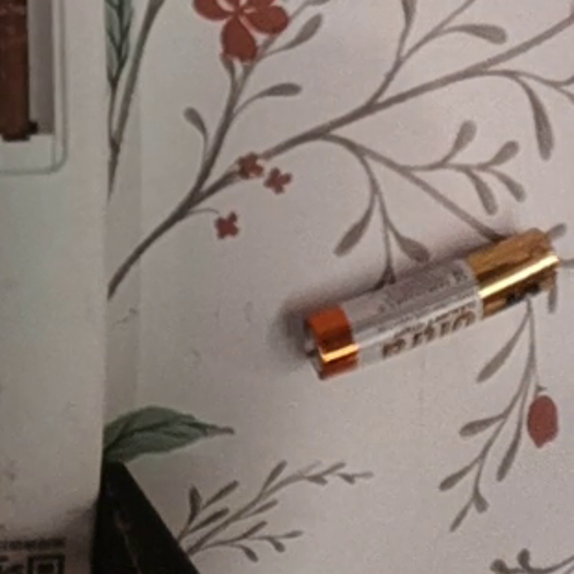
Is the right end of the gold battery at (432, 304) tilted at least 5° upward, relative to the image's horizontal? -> Yes
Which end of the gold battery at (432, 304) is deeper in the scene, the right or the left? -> Right
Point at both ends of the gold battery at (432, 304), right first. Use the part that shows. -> (555, 249) and (308, 351)
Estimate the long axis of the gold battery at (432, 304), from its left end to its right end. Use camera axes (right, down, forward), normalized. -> [0.94, -0.30, 0.15]
